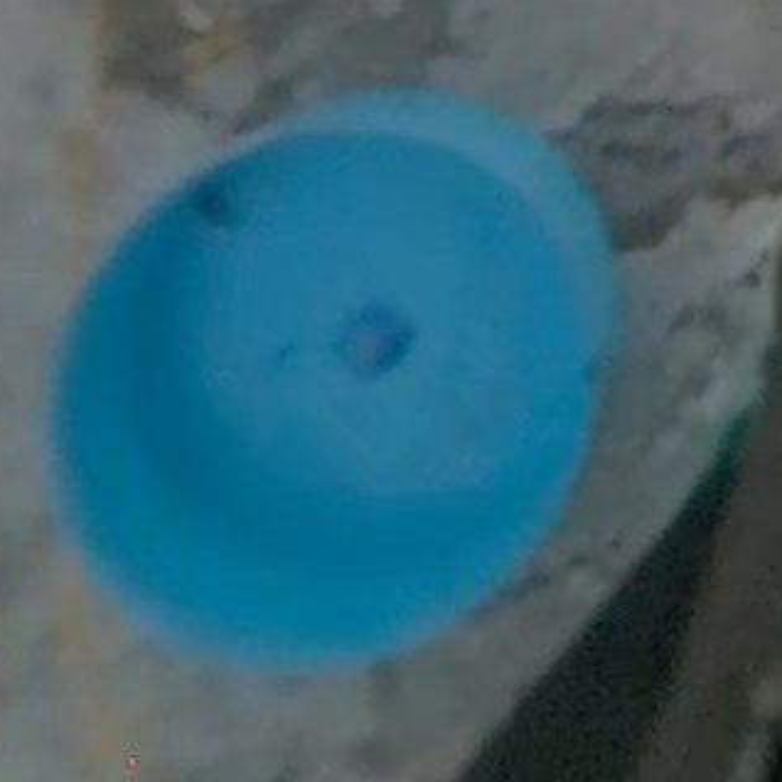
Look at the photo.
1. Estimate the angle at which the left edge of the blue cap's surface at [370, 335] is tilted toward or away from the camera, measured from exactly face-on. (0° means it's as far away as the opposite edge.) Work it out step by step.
Normal (right, down, forward): [-0.35, 0.41, -0.85]
Result: 23° away.
